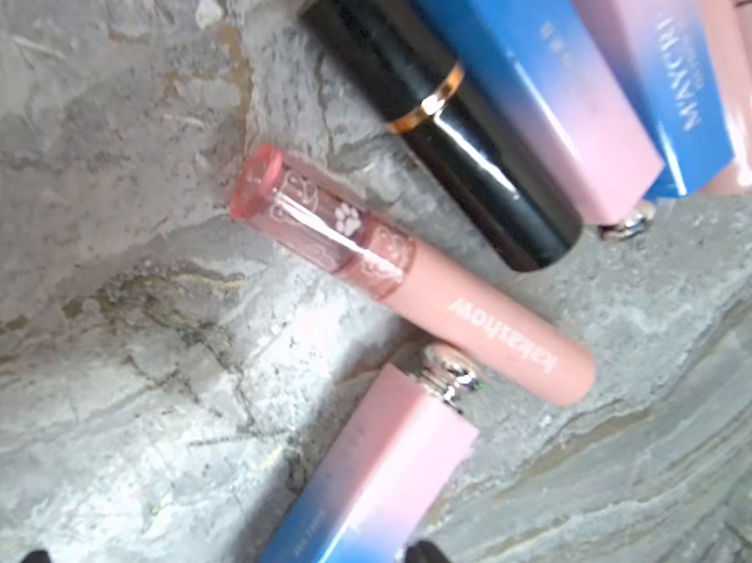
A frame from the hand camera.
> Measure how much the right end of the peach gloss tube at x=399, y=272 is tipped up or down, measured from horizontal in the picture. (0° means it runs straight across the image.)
32° down
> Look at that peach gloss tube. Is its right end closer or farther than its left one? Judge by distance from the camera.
farther
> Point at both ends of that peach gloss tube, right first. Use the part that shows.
x=587, y=391 and x=241, y=172
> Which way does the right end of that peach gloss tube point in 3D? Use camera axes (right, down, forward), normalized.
(0.74, 0.44, 0.51)
